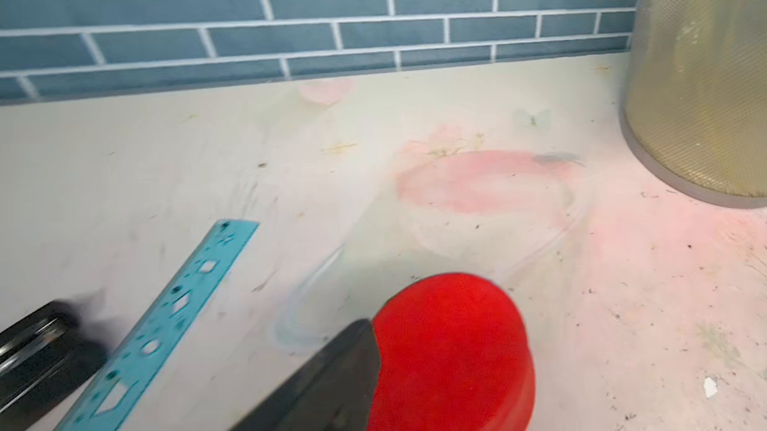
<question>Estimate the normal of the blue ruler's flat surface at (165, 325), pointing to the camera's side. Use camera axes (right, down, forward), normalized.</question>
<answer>(-0.14, -0.63, -0.77)</answer>
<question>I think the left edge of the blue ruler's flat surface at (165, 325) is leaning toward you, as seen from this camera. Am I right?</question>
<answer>No.</answer>
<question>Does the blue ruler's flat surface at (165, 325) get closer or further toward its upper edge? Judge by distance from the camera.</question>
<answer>Further.</answer>
